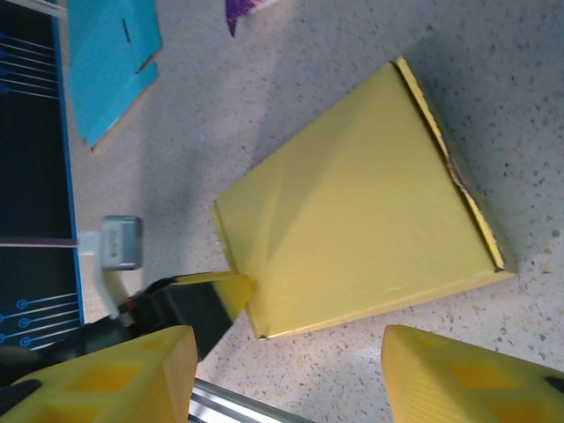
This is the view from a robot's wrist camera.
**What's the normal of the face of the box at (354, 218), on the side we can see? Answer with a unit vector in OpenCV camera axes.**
[-0.67, 0.04, -0.74]

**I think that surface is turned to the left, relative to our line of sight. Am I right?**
yes

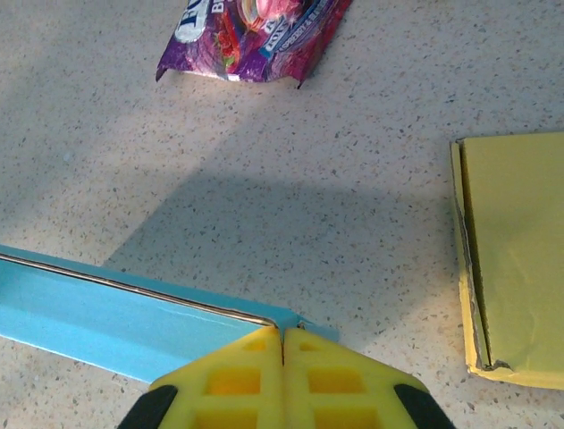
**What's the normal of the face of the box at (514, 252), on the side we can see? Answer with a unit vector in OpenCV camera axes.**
[-0.21, -0.33, -0.92]

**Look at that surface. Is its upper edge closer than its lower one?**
no

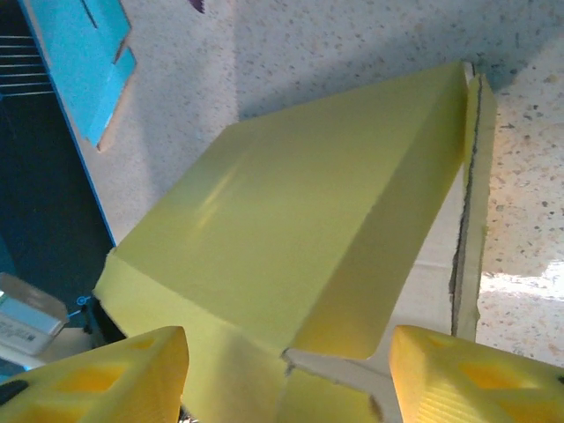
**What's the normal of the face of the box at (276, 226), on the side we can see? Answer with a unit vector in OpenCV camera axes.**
[-0.57, -0.65, -0.50]

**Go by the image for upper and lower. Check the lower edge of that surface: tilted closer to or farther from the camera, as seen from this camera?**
closer

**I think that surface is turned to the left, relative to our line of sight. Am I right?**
yes

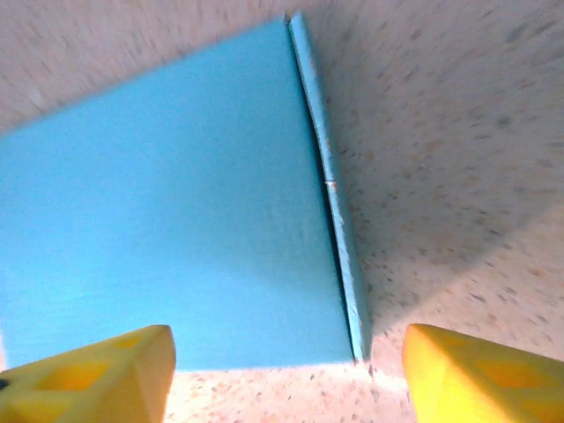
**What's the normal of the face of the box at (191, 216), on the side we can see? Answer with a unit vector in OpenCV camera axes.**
[-0.34, 0.05, -0.94]

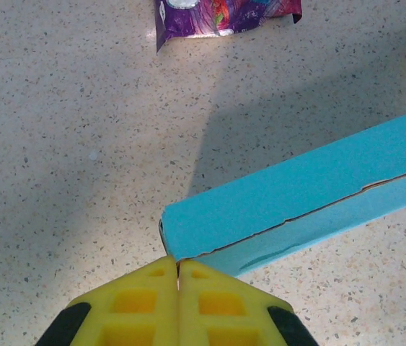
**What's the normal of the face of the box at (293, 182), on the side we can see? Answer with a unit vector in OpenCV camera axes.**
[-0.10, -0.62, -0.78]

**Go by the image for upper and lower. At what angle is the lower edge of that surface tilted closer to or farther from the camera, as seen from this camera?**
closer by 37°

